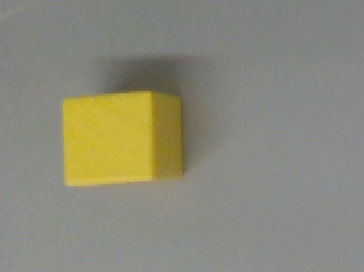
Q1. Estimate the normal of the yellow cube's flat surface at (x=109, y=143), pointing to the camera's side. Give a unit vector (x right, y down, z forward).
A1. [-0.29, -0.10, -0.95]

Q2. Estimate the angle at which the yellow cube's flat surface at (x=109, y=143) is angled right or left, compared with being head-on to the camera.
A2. Left by 20 degrees

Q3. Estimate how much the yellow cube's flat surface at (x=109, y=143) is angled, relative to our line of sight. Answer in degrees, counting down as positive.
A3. -6

